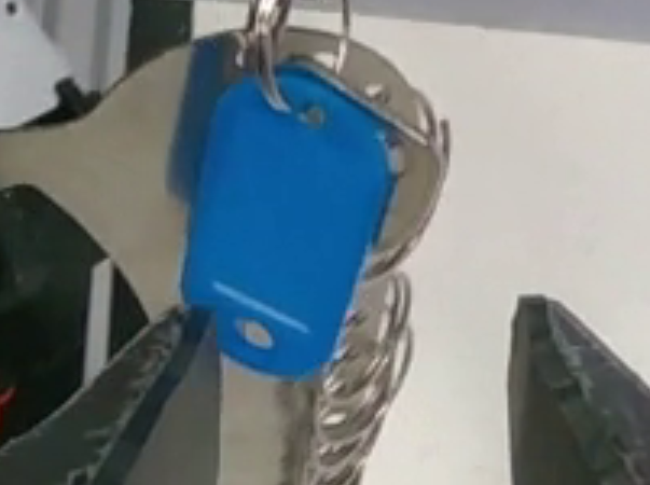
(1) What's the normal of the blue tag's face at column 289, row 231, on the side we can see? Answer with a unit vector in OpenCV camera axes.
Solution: x=-0.08, y=0.31, z=-0.95
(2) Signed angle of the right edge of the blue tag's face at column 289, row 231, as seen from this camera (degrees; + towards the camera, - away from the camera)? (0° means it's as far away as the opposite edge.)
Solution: 6
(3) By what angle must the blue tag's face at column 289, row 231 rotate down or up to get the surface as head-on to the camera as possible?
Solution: Turn it up by 18°
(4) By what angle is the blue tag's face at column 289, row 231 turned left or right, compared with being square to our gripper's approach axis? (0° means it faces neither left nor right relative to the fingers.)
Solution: Left by 3°
